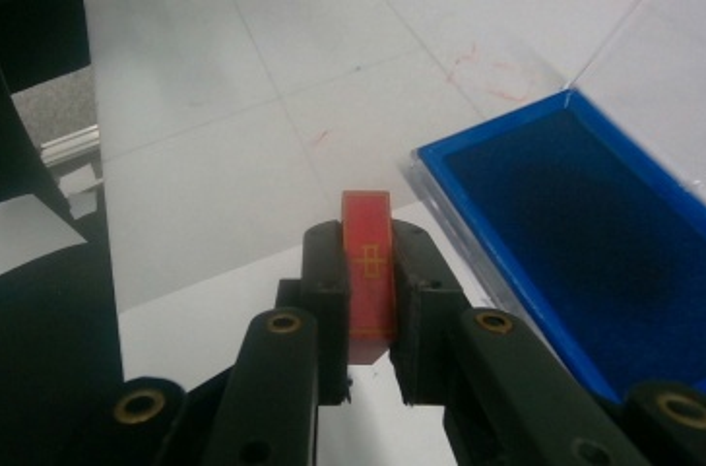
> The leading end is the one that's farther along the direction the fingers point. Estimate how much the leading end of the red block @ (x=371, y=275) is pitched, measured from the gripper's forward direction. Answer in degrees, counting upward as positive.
47
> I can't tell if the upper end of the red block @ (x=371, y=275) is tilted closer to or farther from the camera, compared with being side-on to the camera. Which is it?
farther from the camera
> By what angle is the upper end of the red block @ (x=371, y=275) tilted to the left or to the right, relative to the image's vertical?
to the left by 1 degree
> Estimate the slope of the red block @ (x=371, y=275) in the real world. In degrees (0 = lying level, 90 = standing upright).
5 degrees
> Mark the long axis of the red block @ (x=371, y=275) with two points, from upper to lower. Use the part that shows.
(x=369, y=190) and (x=372, y=364)
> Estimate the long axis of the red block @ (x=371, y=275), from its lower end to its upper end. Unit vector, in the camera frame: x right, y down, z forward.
x=0.00, y=-0.91, z=0.42
